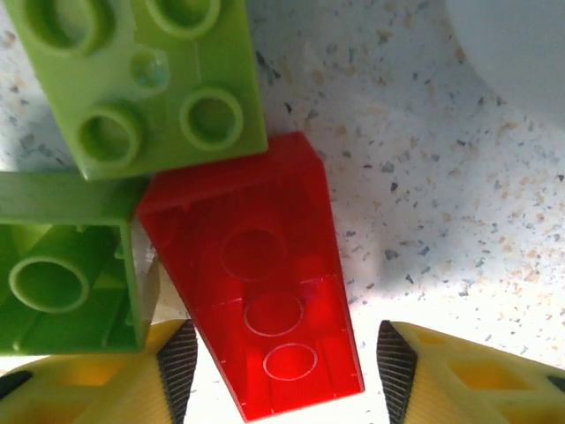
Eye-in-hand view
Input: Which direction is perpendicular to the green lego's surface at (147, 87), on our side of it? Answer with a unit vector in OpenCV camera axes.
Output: (0.12, 0.44, -0.89)
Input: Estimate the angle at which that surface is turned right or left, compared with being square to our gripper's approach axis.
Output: 8 degrees right
